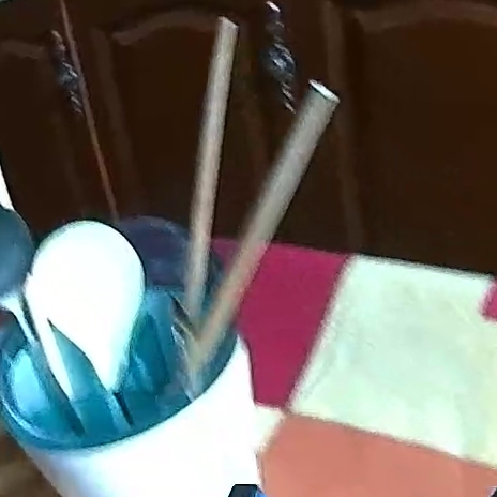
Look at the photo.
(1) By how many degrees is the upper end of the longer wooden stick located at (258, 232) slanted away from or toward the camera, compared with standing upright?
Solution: 3° toward
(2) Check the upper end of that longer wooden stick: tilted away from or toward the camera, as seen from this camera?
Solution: Toward
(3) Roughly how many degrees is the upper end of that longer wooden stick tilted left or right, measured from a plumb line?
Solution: 33° right
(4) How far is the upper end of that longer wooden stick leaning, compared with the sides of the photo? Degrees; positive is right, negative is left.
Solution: 25
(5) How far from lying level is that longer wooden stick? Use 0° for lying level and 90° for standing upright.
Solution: 57°
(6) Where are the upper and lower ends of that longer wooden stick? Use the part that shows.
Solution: (329, 88) and (192, 379)
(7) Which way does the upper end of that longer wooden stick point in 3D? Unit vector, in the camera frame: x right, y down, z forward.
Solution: x=0.38, y=-0.82, z=-0.44
